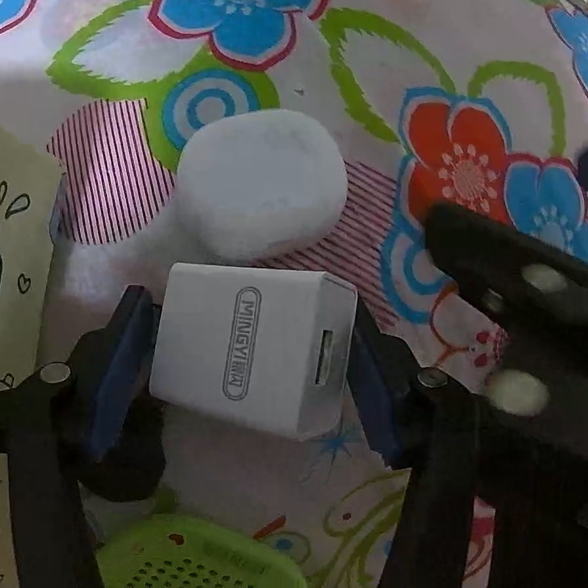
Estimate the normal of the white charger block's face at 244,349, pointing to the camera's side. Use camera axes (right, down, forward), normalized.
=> x=-0.31, y=-0.17, z=-0.94
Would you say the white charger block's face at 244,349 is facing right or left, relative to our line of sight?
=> left
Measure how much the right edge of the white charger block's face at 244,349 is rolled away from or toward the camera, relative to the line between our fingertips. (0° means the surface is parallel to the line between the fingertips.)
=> toward by 26 degrees
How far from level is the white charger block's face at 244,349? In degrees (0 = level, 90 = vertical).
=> 26 degrees
